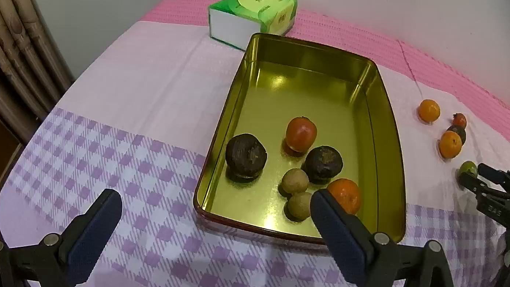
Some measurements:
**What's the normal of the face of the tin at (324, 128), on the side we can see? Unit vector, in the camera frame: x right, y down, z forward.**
x=0.11, y=-0.52, z=-0.85

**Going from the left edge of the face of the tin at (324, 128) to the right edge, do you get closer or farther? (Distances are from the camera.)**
Farther

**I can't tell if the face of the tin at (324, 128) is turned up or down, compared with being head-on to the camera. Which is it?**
Up

